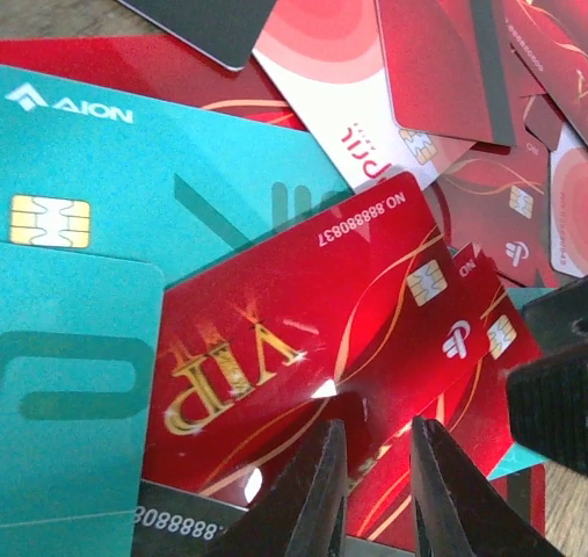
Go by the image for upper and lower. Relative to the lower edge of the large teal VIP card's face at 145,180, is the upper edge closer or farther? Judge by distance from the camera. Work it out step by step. Normal (right, down, forward): [0.39, -0.15, -0.91]
Result: Farther
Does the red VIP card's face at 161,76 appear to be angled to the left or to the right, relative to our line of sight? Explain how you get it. Normal (right, down, forward): [0.39, -0.15, -0.91]
Result: Right
